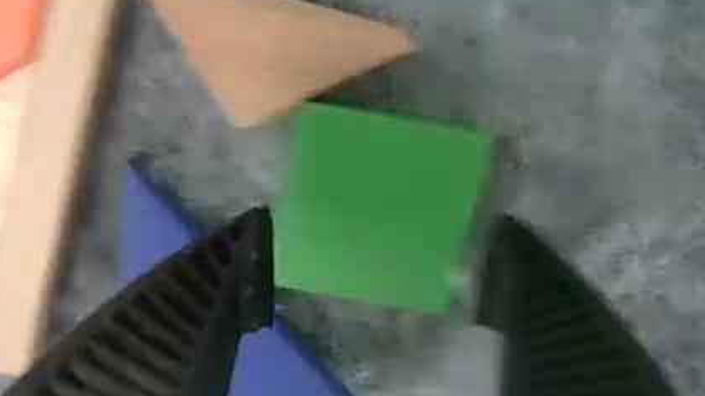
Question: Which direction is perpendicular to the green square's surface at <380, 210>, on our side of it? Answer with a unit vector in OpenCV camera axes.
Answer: (0.08, 0.29, -0.95)

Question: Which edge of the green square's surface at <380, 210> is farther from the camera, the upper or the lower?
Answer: The lower edge

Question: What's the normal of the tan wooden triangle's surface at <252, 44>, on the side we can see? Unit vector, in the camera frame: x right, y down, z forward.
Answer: (0.11, 0.60, -0.79)

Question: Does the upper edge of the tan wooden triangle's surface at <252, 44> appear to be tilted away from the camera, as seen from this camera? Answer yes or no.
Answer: No

